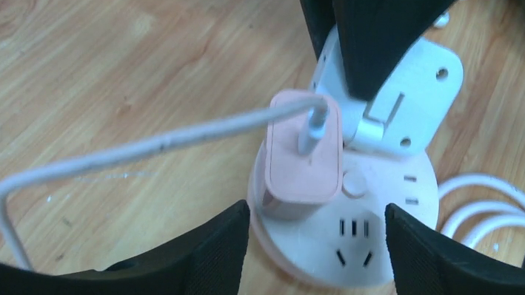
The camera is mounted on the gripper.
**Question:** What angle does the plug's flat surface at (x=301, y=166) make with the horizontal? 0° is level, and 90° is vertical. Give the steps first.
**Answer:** Normal (right, down, forward): [-0.03, -0.33, -0.94]
Up: [-0.03, -0.39, -0.92]
Result: 4 deg.

